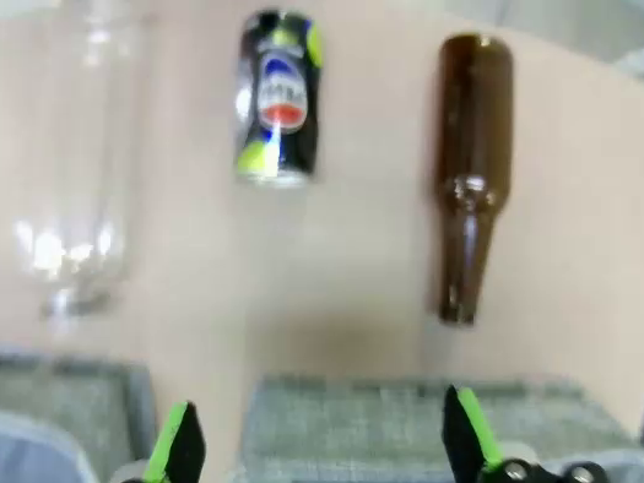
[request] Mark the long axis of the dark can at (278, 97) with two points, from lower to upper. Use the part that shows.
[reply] (274, 184) and (284, 10)
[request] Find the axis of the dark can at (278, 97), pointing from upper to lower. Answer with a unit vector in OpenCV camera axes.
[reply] x=-0.04, y=1.00, z=-0.02
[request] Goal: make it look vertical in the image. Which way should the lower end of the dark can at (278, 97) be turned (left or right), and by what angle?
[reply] Turn it right by 3°
